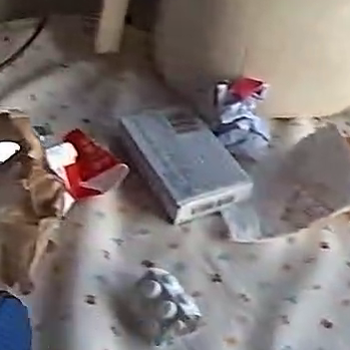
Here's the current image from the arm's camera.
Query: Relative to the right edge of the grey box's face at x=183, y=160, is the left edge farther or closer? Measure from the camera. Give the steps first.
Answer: Normal (right, down, forward): (0.09, -0.74, -0.67)
Result: Closer.
